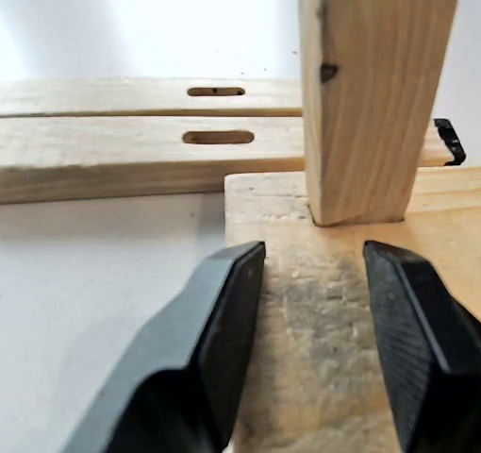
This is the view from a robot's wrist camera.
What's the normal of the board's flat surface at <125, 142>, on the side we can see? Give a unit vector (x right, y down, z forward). x=-0.07, y=-0.61, z=-0.79
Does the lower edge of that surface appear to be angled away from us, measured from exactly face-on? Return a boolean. false
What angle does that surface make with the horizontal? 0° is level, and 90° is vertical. 0 degrees
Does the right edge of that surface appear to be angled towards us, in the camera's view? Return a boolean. true
